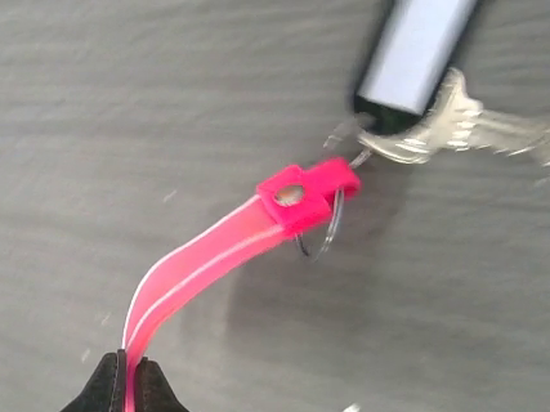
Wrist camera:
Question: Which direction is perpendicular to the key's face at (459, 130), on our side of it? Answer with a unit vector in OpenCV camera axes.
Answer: (-0.35, 0.11, -0.93)

